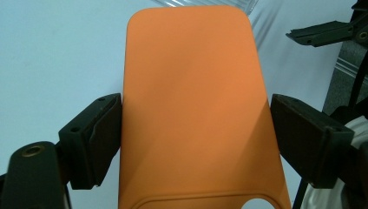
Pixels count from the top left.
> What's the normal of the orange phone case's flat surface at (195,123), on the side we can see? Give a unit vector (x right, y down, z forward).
[0.02, -0.33, -0.94]
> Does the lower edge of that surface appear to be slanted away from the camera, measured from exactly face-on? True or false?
False.
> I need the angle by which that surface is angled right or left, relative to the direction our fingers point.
1 deg right.
